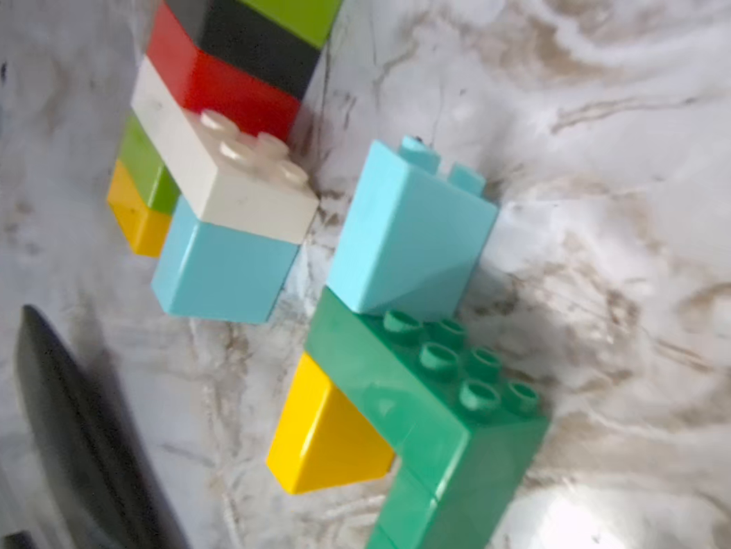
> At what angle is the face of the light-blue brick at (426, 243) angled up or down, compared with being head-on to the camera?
Down by 26 degrees
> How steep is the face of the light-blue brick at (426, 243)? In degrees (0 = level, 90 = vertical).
86 degrees
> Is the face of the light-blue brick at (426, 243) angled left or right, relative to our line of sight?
Right
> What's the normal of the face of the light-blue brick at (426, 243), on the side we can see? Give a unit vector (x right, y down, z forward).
(0.40, 0.42, -0.81)
